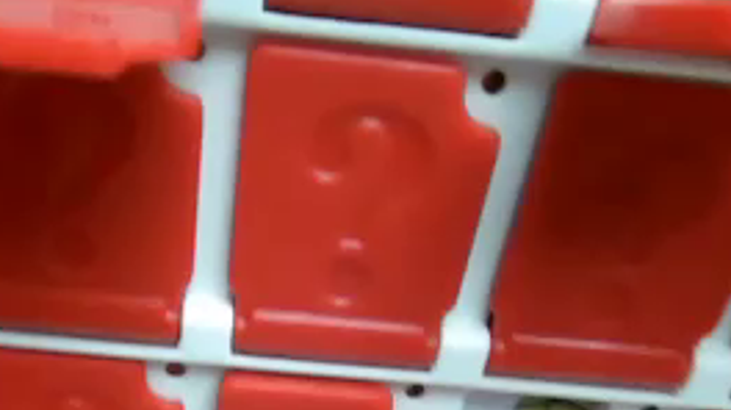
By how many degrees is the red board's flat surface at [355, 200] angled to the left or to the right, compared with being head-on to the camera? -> Right by 4 degrees
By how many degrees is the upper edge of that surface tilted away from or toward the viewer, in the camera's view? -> Toward by 24 degrees
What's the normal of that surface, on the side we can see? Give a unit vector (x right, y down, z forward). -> (0.07, 0.40, -0.91)
